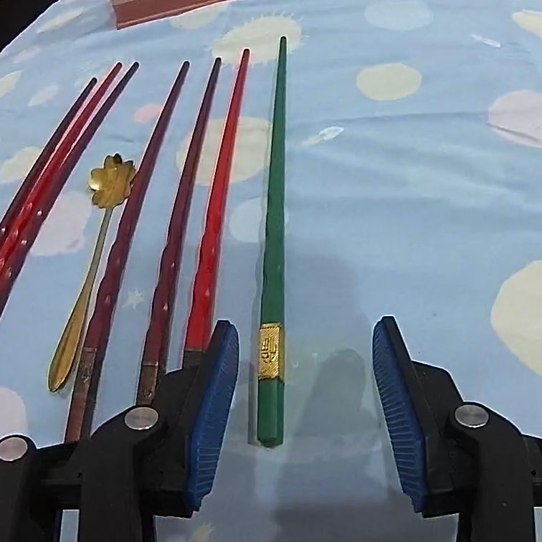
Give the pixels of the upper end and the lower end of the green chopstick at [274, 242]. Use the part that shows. [283, 36] and [270, 447]
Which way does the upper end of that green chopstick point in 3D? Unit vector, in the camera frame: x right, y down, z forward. [0.03, -0.83, 0.56]
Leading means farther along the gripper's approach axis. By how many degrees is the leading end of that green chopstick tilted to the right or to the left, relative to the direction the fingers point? 1° to the left
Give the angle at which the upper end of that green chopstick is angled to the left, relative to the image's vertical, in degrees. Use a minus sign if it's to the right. -2
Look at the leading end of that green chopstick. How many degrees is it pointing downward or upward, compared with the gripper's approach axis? 35° upward
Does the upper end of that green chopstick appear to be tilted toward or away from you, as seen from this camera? away from me
